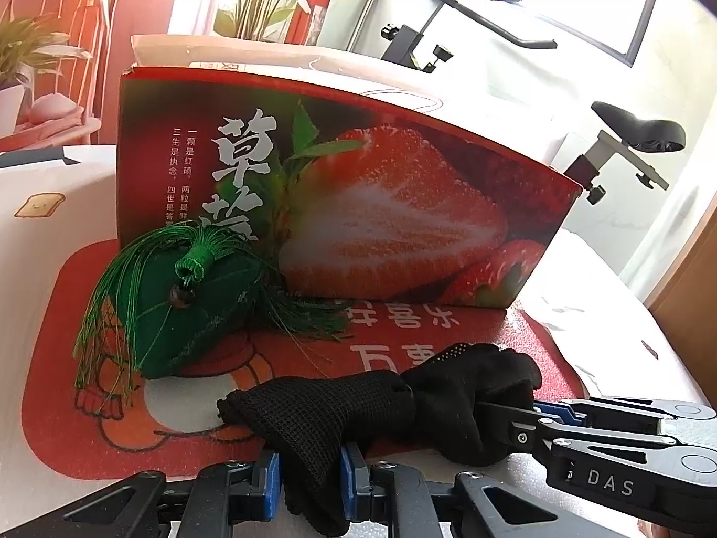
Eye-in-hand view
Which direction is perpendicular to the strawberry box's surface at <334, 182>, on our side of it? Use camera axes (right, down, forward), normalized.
(0.33, 0.60, -0.73)
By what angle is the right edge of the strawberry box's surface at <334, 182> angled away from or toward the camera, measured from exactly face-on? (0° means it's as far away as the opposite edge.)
19 degrees away.
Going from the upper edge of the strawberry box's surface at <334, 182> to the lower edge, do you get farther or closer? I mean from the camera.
Farther.
